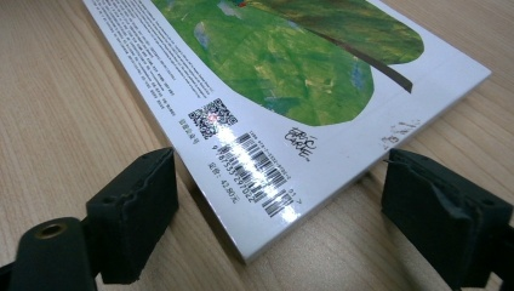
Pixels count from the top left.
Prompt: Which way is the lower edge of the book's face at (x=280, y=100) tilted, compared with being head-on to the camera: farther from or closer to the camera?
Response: Closer

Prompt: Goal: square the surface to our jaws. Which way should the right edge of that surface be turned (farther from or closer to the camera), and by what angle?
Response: Turn it farther from the camera by 3 degrees

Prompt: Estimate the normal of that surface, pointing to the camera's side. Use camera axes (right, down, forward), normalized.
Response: (-0.04, -0.47, -0.88)

